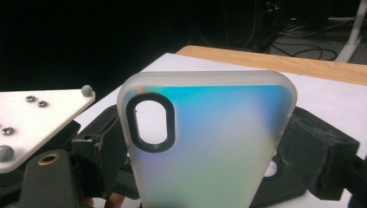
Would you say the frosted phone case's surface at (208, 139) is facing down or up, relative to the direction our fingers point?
Down.
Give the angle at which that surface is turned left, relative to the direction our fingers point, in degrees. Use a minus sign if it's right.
-3
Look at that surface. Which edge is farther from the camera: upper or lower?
Lower.
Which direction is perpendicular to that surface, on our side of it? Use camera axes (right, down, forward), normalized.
[0.05, 0.51, -0.86]
